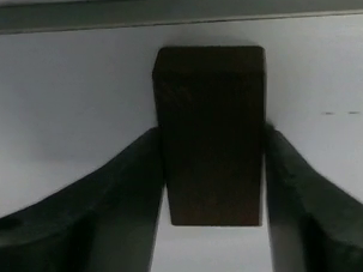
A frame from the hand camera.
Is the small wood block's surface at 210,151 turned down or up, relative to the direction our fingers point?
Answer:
Up
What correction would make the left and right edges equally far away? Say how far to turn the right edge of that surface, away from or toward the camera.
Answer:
Turn it 6 degrees away from the camera
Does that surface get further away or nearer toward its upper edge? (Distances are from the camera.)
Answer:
Nearer
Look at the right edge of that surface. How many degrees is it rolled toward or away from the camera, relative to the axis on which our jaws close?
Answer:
2 degrees toward the camera
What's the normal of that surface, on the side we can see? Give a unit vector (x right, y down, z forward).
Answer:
[-0.12, 0.64, -0.76]
